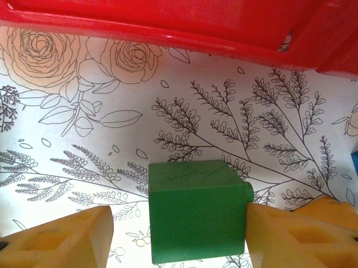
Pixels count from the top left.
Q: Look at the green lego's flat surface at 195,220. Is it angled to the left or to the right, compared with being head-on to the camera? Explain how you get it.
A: Normal (right, down, forward): x=0.08, y=0.15, z=-0.98
Result: Right
